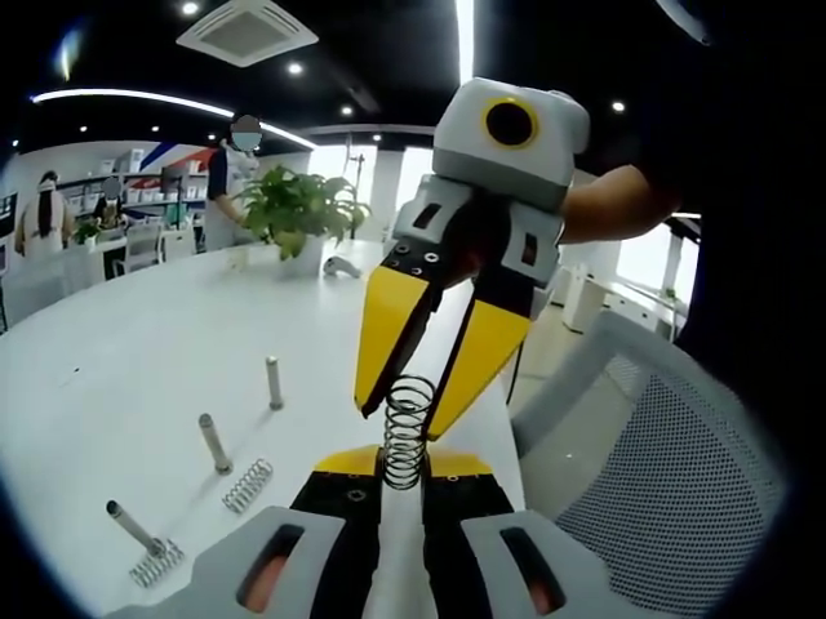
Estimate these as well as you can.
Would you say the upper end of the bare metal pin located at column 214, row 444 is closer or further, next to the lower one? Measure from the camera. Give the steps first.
Ends: upper column 202, row 414; lower column 227, row 474
Axis, lower to upper (right, down, forward): (0.16, -0.94, -0.31)
Result: closer
